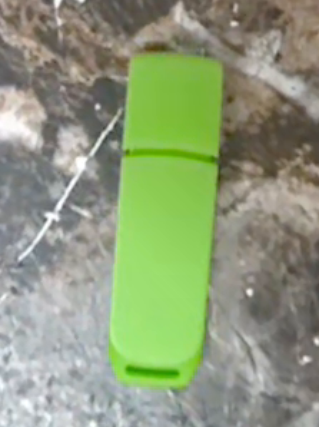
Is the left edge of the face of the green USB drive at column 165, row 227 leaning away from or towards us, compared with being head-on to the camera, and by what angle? 0 degrees
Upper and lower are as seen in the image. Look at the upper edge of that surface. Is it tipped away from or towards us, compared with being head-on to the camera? Towards
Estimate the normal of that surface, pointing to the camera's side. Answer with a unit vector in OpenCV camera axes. [-0.01, 0.23, -0.97]
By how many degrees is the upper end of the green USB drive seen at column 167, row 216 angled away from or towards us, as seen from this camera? 14 degrees towards
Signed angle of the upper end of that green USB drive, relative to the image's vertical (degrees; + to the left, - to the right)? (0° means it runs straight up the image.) -5
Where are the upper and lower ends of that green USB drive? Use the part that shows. column 181, row 55 and column 152, row 387
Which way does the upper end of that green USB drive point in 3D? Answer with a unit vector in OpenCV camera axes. [0.10, -0.97, -0.23]
